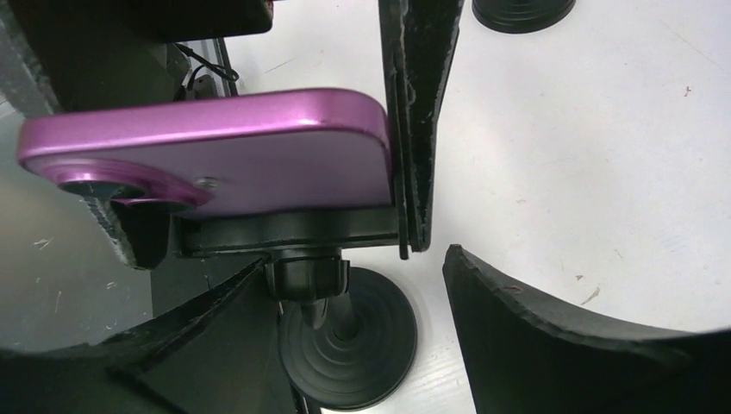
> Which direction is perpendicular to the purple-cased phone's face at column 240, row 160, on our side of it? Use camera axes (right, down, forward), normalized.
(0.05, 0.96, -0.27)
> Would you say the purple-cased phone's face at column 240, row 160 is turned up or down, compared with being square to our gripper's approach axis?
Down
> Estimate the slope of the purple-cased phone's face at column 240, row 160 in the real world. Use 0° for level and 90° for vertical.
79°
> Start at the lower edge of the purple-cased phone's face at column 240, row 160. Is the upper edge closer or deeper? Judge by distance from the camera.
Closer
